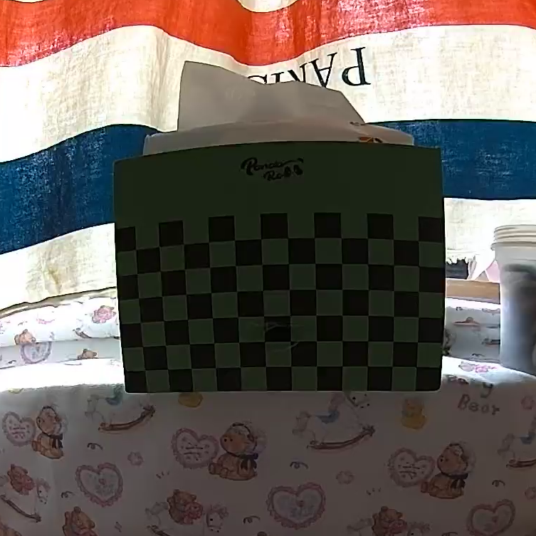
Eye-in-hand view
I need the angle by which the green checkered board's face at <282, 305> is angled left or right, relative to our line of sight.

Left by 3 degrees.

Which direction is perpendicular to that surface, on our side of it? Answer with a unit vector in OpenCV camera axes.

x=-0.08, y=-0.01, z=-1.00

